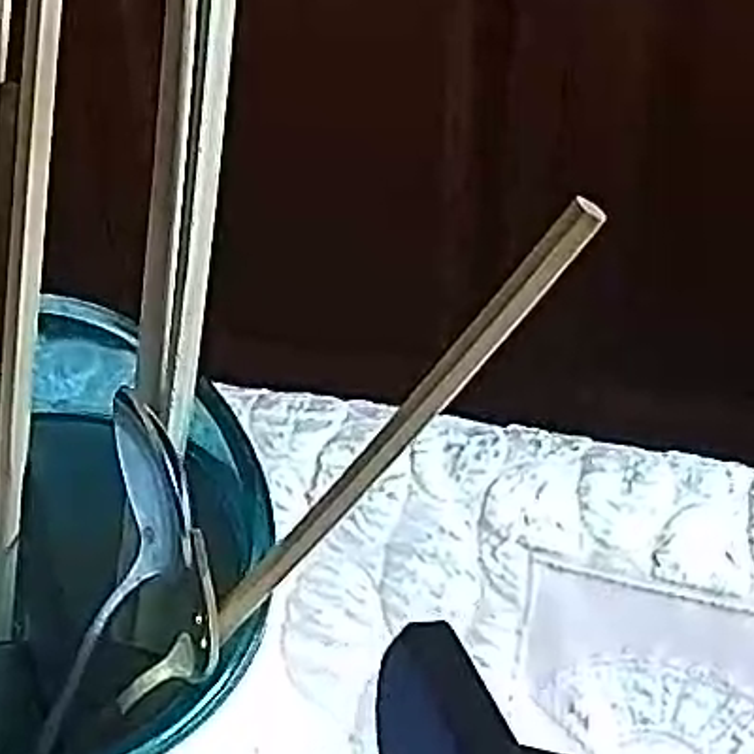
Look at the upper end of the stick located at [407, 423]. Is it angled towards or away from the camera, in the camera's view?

towards

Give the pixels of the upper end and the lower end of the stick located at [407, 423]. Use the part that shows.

[594, 204] and [212, 634]

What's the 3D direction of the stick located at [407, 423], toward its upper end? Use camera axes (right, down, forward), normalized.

x=0.59, y=-0.69, z=-0.42

